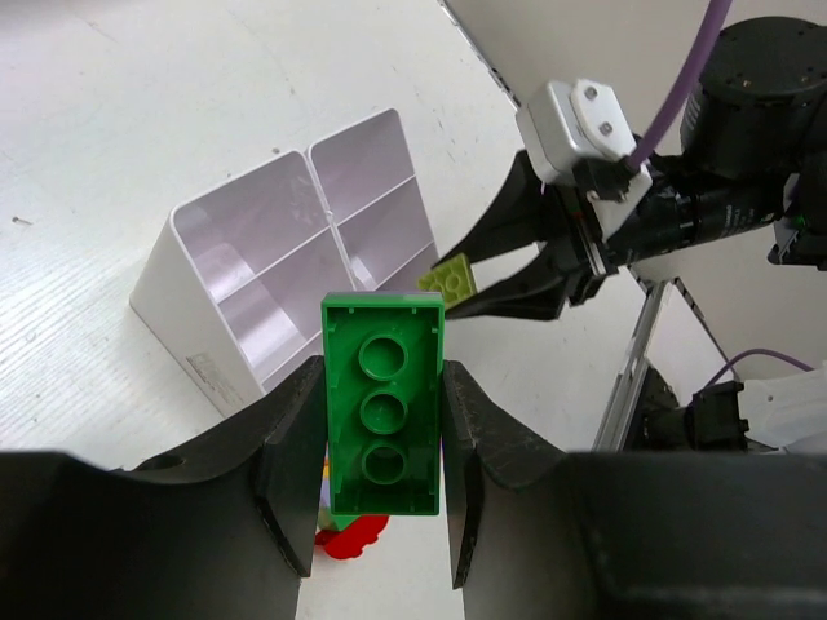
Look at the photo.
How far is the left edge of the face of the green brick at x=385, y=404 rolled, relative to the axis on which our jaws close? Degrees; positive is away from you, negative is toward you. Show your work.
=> Normal (right, down, forward): x=0.00, y=0.22, z=-0.98
Line between the fingertips: x=1.00, y=0.00, z=0.01
Result: 1
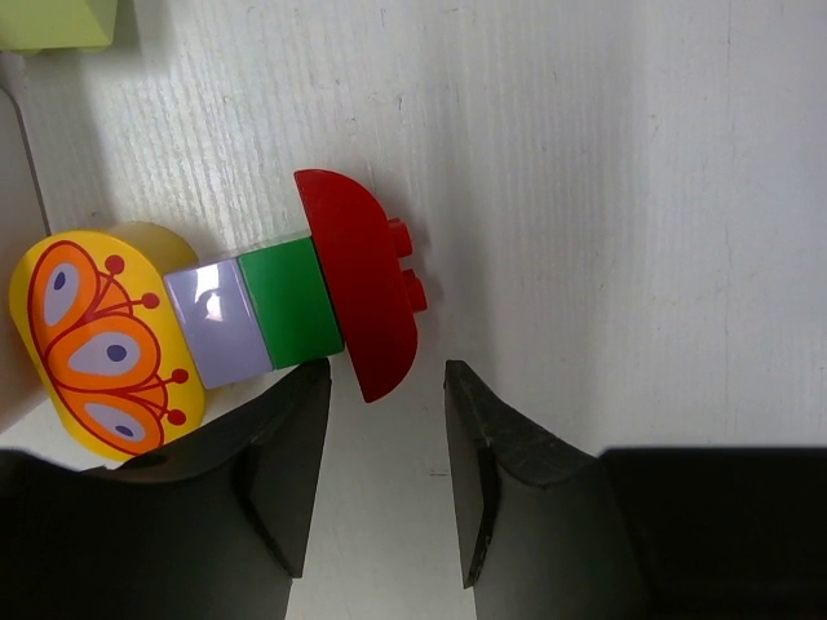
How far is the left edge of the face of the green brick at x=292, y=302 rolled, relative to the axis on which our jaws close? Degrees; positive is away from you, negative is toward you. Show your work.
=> Normal (right, down, forward): x=0.13, y=0.23, z=-0.96
Line between the fingertips: x=1.00, y=0.00, z=0.01
Result: -7
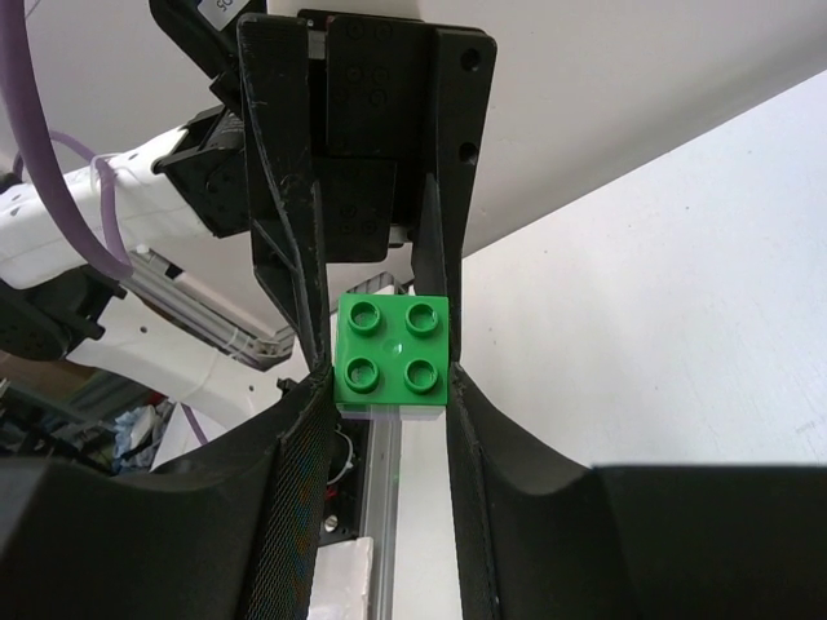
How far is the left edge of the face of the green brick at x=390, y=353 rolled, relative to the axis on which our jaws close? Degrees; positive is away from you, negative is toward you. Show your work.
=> Normal (right, down, forward): x=0.05, y=-0.37, z=-0.93
Line between the fingertips: x=1.00, y=0.01, z=0.00
Result: -3
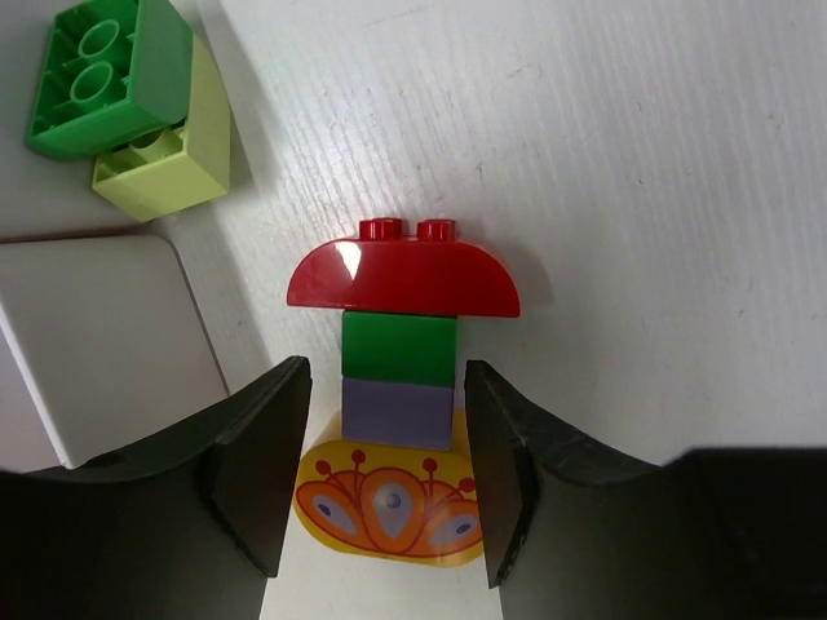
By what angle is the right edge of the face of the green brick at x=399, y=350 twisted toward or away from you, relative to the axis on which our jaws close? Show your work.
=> Normal (right, down, forward): x=-0.14, y=0.12, z=-0.98
Line between the fingertips: x=1.00, y=0.00, z=0.01
Result: Toward by 9 degrees
